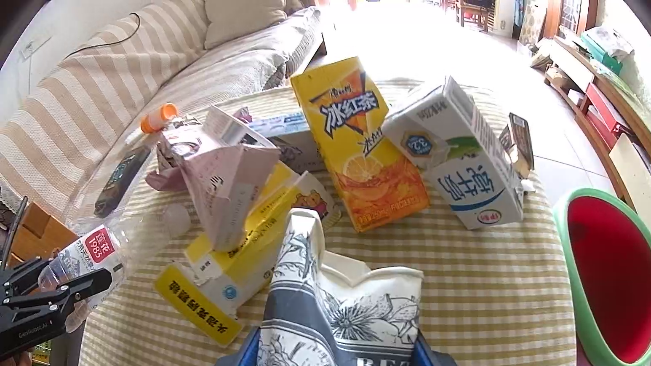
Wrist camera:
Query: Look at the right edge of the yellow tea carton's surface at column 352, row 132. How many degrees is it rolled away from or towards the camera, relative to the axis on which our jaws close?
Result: towards by 4 deg
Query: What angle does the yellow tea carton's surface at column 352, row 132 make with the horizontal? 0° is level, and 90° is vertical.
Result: 35 deg
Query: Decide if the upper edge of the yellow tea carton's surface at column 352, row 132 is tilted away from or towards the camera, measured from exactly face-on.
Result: away
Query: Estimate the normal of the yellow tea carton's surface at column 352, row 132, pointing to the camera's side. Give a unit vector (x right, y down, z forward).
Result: x=-0.11, y=-0.12, z=-0.99
